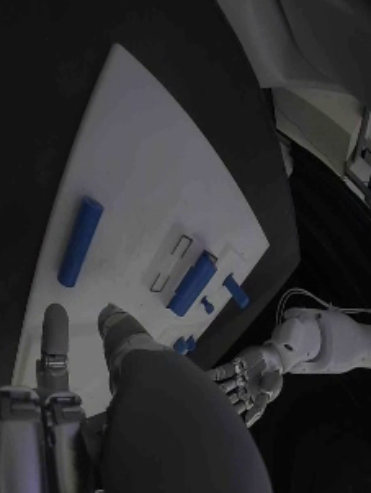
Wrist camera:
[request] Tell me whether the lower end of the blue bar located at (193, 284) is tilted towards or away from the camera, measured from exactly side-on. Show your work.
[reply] Ends: lower (173, 312); upper (213, 256)
Axis, upper to lower (right, down, forward): [-0.61, 0.77, 0.20]
Result: away
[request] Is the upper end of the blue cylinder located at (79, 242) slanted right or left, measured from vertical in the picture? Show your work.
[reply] Ends: upper (94, 199); lower (64, 285)
Result: right
